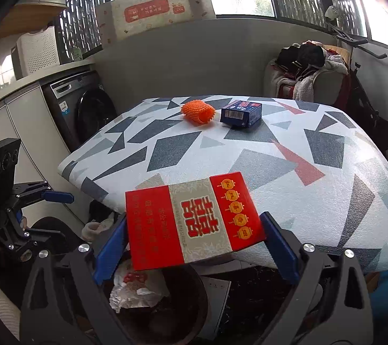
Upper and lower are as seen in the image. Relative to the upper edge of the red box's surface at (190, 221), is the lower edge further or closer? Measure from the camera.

closer

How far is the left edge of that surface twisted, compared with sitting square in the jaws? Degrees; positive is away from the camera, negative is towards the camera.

-3

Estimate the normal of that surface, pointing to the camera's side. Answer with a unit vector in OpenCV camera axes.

(0.04, -0.56, -0.83)

